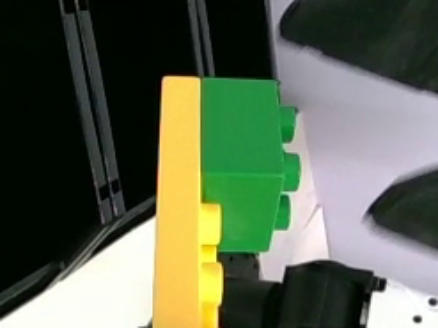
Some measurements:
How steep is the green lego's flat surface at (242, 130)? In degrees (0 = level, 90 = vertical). 69°
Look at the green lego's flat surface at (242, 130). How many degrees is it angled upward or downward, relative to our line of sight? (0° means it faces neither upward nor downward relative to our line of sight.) upward by 45°
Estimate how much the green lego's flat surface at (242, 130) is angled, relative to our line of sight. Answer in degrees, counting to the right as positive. 5
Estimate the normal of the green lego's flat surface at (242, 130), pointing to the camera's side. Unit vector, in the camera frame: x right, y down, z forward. (0.04, -0.67, -0.75)
